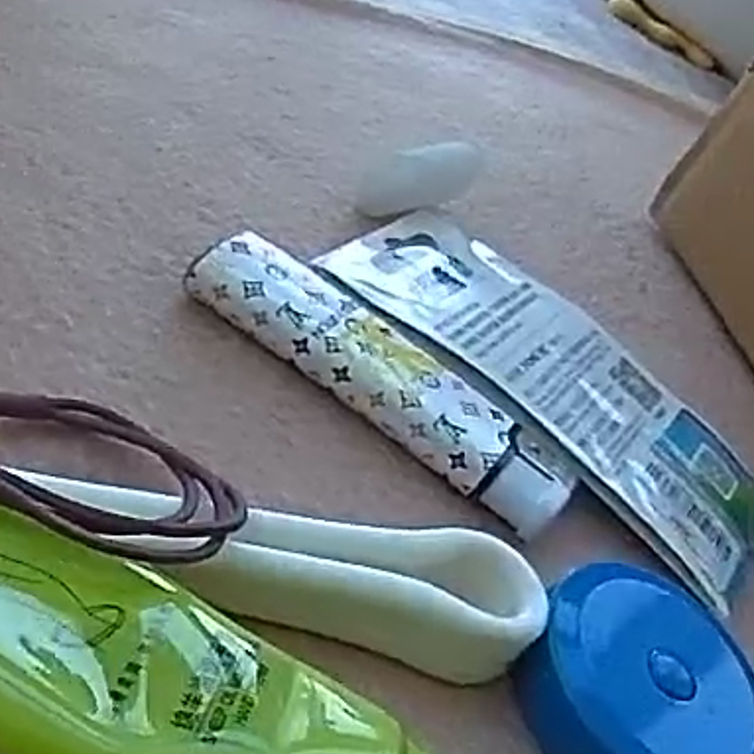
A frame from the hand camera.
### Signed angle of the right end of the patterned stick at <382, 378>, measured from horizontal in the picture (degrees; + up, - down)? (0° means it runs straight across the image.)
-37

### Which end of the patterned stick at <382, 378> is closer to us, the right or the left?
right

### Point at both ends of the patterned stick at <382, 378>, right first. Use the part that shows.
<553, 516> and <204, 251>

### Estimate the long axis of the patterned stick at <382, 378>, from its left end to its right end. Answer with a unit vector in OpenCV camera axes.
[0.78, 0.61, -0.15]

